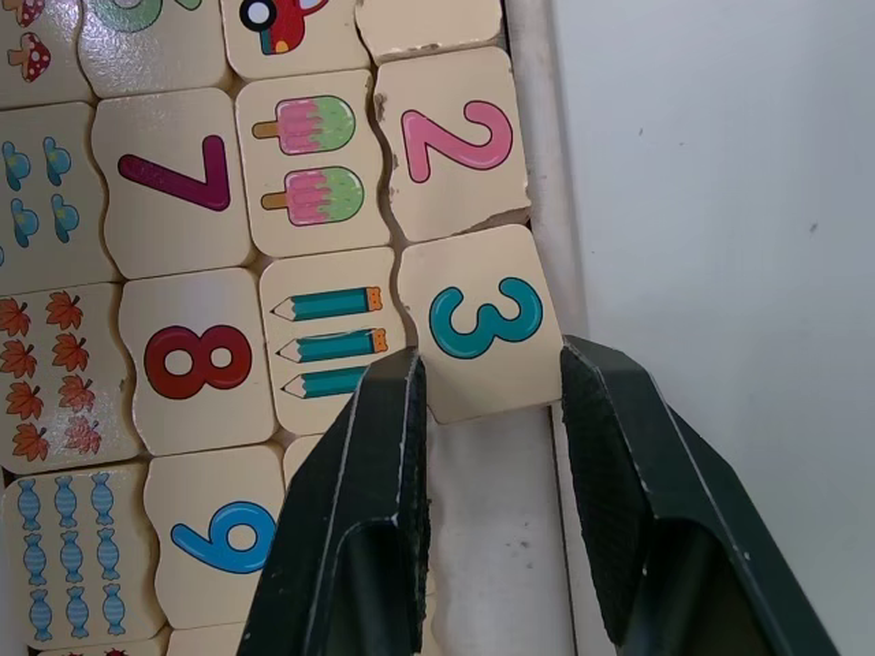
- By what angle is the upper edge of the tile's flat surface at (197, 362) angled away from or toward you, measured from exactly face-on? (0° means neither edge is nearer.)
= toward by 6°
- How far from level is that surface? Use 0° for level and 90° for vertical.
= 2°
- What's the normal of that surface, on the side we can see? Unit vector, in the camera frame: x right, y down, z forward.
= x=0.04, y=0.04, z=-1.00
